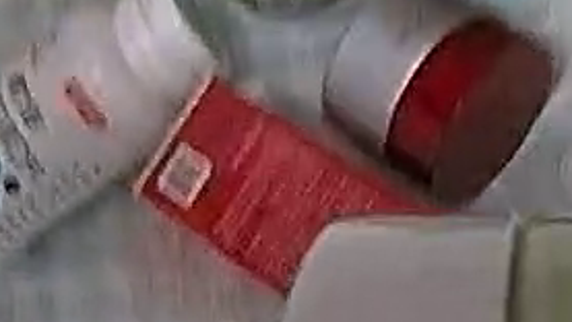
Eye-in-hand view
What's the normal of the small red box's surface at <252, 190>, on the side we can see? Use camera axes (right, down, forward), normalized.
[-0.41, -0.23, -0.88]
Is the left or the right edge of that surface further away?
left
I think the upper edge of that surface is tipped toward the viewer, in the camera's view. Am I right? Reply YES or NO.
NO
